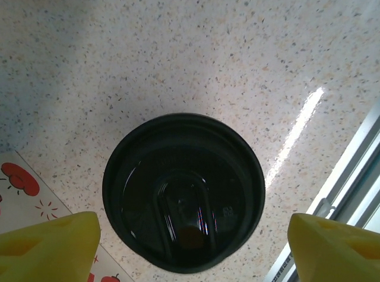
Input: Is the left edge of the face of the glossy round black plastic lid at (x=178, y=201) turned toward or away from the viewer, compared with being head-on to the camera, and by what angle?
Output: 4 degrees away
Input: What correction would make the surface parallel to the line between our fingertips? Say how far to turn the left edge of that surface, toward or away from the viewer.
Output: 0 degrees
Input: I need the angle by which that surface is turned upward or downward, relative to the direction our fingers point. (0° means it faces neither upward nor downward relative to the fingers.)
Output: 19 degrees up
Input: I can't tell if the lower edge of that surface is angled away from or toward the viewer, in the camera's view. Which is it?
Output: away
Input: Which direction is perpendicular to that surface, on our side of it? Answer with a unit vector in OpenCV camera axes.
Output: (-0.02, 0.15, -0.99)
